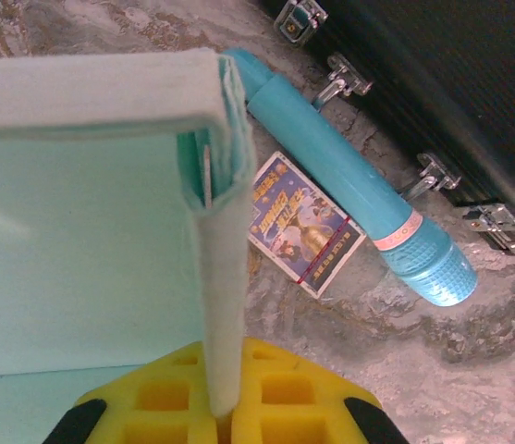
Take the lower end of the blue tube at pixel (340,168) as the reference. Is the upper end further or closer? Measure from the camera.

closer

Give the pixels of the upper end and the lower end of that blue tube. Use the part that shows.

(226,51) and (464,299)

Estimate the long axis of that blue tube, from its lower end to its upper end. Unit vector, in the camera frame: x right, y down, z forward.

[-0.69, -0.71, -0.10]

